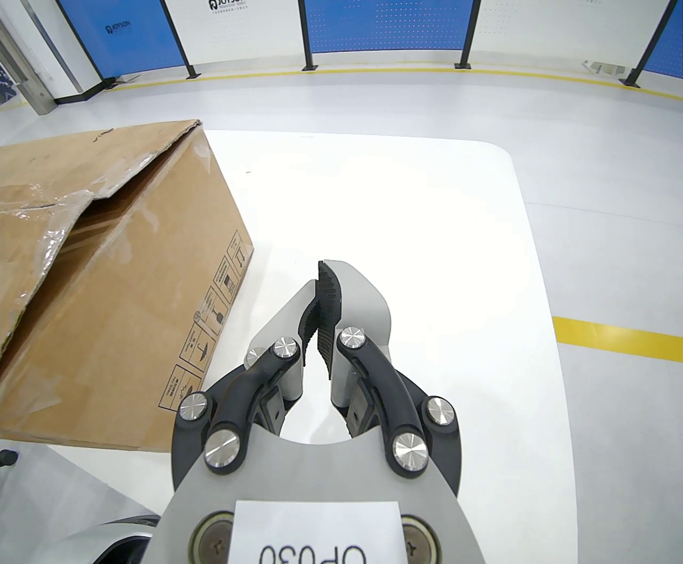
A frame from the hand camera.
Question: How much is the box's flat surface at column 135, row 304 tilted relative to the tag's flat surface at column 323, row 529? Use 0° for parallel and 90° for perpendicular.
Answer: 87°

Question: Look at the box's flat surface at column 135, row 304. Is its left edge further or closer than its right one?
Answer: Closer

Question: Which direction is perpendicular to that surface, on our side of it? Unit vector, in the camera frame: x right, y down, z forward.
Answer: (0.99, 0.05, -0.11)

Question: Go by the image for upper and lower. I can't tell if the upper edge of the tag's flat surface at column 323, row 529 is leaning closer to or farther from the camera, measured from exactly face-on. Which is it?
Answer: Farther from the camera

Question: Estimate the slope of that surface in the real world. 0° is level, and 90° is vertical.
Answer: 23°

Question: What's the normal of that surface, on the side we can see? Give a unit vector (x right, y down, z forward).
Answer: (0.04, -0.83, -0.56)

